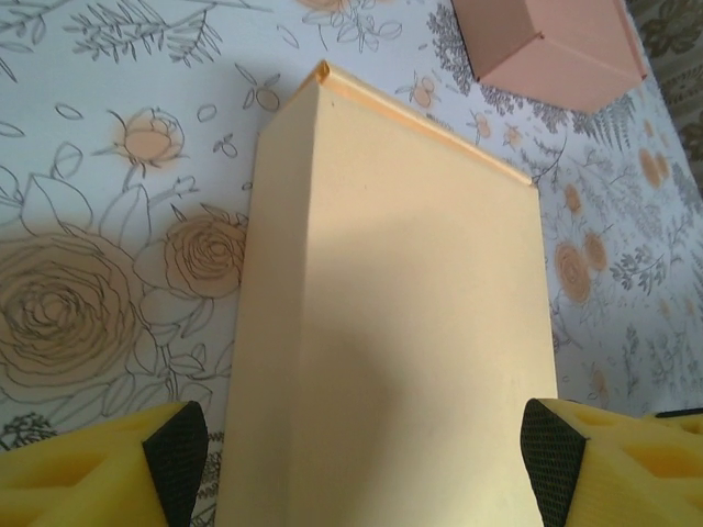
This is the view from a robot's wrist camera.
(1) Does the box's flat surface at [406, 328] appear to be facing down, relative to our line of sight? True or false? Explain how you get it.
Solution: Normal (right, down, forward): (0.57, -0.23, -0.79)
Result: false
